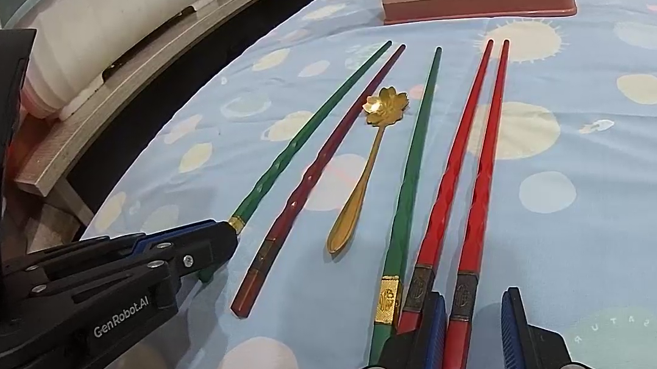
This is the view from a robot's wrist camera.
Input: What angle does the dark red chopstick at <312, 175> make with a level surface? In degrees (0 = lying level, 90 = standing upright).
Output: 1 degree
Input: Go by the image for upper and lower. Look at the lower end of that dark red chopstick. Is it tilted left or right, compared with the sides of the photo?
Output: left
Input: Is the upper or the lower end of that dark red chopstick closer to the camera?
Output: lower
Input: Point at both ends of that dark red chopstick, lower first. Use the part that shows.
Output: <236, 315> and <404, 45>
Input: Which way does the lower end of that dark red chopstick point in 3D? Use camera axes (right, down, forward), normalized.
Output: (-0.42, 0.71, -0.57)
